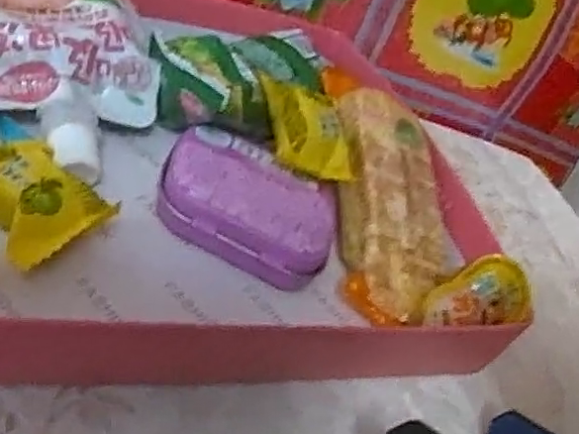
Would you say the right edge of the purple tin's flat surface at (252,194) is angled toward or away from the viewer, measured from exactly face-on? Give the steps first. Normal (right, down, forward): (0.44, -0.65, -0.62)
Result: Away
